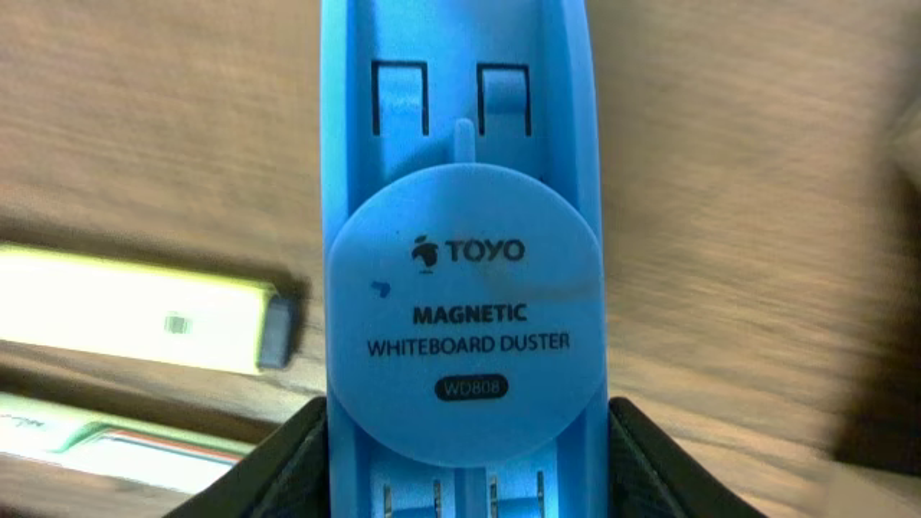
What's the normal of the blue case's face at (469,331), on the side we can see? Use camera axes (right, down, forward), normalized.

(0.09, -0.03, -1.00)

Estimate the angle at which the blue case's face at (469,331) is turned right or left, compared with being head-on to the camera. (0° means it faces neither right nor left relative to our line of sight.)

6° right

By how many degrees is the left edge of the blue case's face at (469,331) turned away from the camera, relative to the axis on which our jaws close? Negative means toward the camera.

-6

